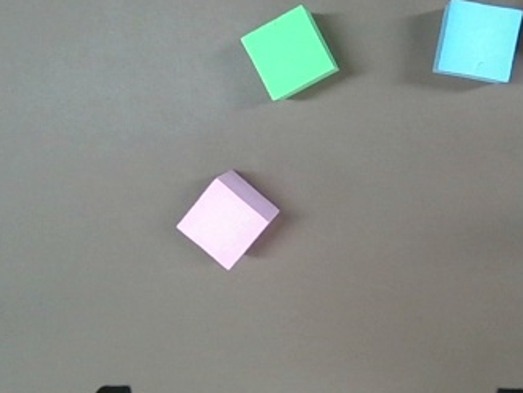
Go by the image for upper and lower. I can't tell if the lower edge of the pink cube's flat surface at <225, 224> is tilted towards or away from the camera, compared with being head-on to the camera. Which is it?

away

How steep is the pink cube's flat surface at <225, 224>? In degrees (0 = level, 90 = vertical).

1°

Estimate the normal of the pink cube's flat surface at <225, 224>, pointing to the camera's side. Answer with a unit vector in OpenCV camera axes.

(-0.18, 0.15, -0.97)

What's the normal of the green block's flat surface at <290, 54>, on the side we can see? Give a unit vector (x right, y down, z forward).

(-0.18, 0.17, -0.97)

